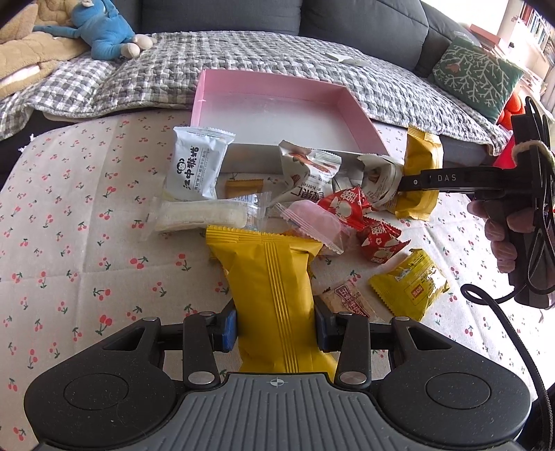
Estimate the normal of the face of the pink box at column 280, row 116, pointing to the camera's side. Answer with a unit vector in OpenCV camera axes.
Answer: [0.21, -0.52, -0.83]
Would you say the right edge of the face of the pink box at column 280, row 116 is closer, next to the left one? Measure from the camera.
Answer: No
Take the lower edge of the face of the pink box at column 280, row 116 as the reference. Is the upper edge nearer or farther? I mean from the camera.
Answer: Farther
